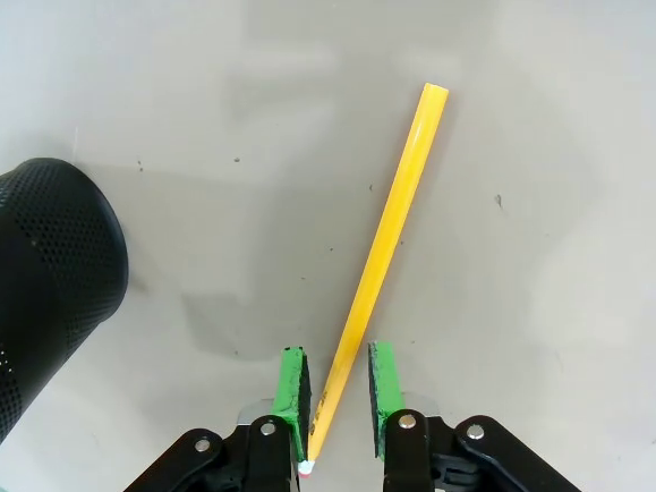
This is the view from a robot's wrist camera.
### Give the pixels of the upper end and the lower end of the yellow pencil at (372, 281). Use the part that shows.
(436, 85) and (301, 474)

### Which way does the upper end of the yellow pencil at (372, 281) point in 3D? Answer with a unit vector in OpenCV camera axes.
[0.25, -0.89, -0.39]

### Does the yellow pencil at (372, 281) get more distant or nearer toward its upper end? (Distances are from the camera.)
nearer

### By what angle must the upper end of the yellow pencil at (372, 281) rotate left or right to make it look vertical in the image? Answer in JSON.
{"turn": "left", "degrees": 19}

